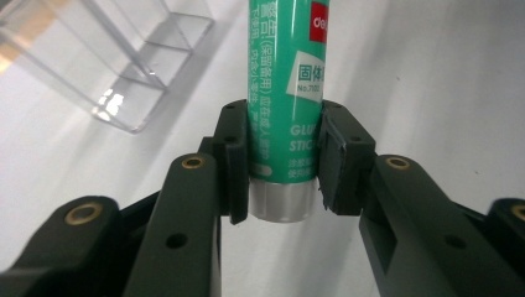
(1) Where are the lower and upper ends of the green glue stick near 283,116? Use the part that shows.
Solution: 279,222 and 287,0
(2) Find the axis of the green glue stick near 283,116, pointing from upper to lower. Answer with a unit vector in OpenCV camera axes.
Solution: x=-0.02, y=0.97, z=0.24
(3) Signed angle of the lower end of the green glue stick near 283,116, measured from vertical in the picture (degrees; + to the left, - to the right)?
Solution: 2
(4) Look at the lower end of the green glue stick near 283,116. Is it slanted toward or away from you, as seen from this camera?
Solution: Away
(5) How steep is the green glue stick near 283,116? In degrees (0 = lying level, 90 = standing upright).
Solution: 39°
